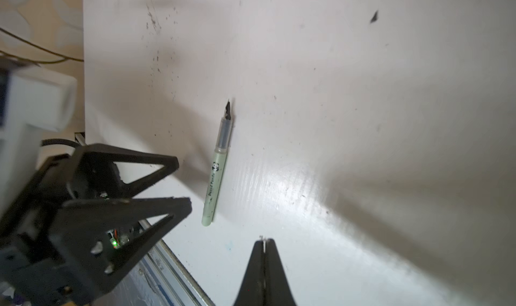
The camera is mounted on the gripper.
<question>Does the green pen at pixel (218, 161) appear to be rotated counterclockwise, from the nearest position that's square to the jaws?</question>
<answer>No.</answer>
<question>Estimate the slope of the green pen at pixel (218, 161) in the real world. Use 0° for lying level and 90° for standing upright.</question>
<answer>0°.</answer>
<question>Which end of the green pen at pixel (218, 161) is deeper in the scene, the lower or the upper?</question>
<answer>Lower.</answer>
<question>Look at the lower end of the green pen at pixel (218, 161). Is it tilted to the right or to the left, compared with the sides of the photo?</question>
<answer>Left.</answer>
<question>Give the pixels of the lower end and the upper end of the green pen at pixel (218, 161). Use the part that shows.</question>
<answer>(206, 226) and (230, 101)</answer>
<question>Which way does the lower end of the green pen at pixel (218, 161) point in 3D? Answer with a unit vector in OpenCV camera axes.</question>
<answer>[-0.25, 0.92, 0.30]</answer>
